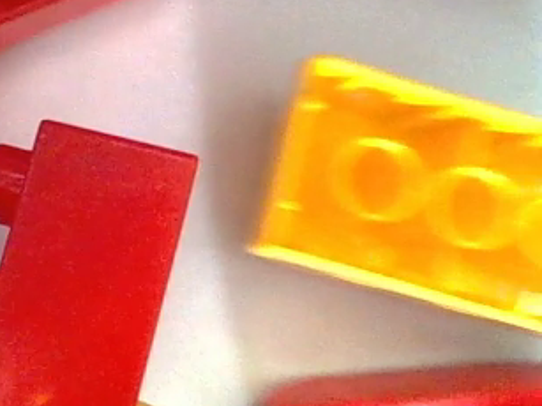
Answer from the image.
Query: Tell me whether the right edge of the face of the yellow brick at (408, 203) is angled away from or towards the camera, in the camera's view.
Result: away
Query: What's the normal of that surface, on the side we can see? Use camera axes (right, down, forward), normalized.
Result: (0.46, -0.06, -0.89)
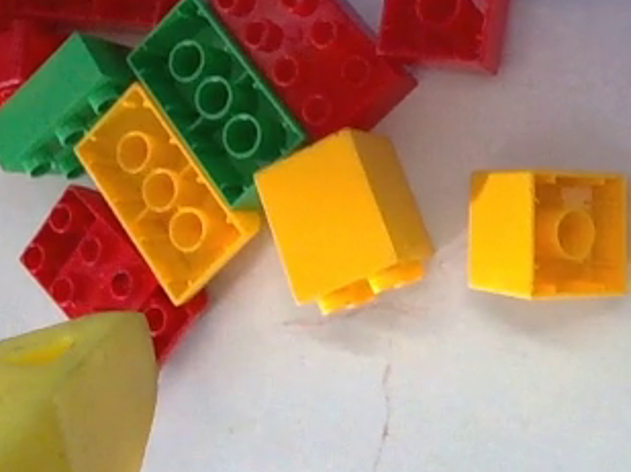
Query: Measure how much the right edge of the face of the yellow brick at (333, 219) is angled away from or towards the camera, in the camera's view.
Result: towards by 24 deg
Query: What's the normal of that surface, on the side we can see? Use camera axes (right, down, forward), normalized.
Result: (-0.43, 0.05, -0.90)
